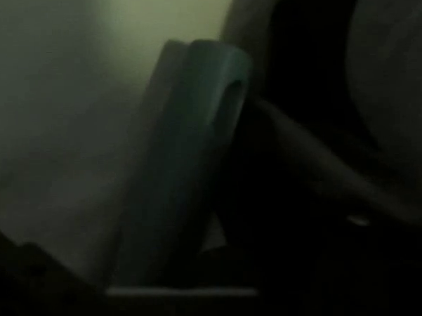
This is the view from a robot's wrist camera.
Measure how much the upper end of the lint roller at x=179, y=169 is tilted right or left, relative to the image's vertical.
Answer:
18° right.
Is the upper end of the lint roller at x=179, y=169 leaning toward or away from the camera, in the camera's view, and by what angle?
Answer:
2° toward the camera.
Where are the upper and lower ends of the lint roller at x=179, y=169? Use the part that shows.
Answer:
x=221, y=42 and x=137, y=297
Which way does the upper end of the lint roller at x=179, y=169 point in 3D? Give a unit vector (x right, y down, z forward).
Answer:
x=0.31, y=-0.95, z=0.00
